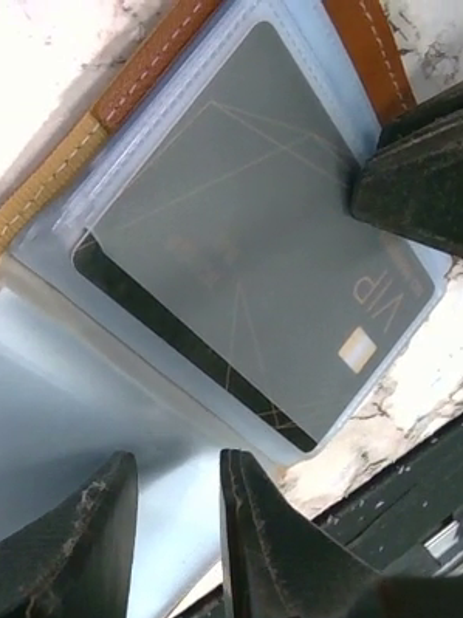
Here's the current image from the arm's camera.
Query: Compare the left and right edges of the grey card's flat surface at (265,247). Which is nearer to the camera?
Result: left
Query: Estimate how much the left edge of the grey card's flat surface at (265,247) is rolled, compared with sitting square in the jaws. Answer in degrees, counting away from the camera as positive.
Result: -30
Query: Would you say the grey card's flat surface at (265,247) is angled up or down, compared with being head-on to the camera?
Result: down
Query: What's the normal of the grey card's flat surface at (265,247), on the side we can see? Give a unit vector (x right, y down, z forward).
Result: [0.53, 0.33, -0.78]
